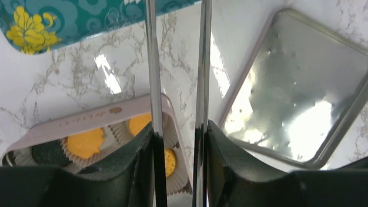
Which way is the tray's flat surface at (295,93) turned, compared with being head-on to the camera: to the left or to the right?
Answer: Right.
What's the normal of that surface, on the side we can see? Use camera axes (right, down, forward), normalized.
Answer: [0.15, 0.32, -0.94]
